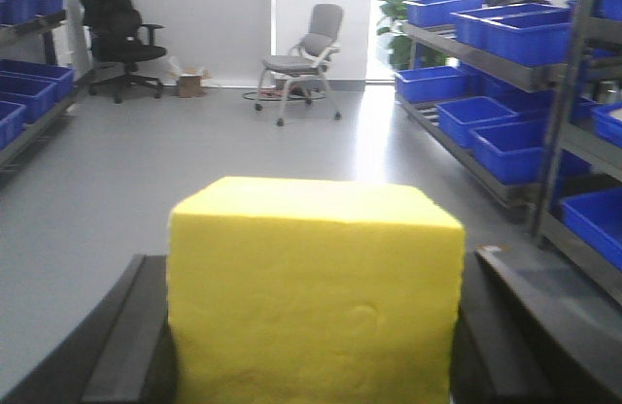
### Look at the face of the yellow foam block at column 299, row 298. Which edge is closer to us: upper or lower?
upper

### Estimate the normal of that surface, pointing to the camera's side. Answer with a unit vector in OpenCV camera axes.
[0.01, 0.30, -0.95]

